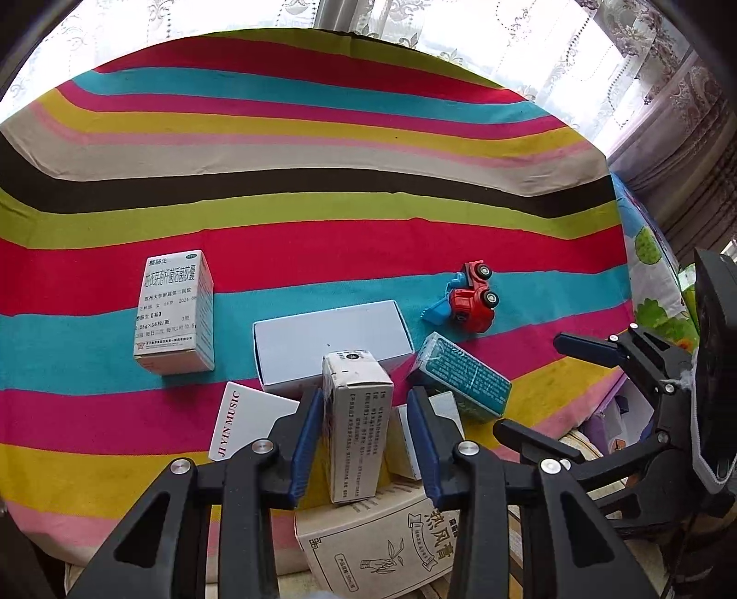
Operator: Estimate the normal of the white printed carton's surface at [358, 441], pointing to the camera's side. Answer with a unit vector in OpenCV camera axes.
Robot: [0.28, 0.20, -0.94]
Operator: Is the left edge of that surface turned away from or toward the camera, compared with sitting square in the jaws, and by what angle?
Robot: Toward by 15 degrees
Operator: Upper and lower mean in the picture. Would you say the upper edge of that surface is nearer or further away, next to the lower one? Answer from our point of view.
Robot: Nearer
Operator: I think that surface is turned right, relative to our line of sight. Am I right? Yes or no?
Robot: Yes
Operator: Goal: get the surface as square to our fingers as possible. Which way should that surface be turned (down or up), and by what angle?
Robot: 0 degrees
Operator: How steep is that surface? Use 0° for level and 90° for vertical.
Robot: 42 degrees
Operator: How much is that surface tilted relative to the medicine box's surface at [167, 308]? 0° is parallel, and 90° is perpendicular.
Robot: 40 degrees
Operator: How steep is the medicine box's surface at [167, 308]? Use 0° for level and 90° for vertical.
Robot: 2 degrees
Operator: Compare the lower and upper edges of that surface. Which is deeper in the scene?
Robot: Upper
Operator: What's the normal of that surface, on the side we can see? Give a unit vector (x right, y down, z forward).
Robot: [0.25, -0.48, -0.84]
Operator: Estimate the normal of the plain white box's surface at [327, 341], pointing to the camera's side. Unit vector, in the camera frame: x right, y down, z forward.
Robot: [0.27, -0.51, -0.82]
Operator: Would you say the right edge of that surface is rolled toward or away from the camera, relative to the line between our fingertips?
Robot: Away
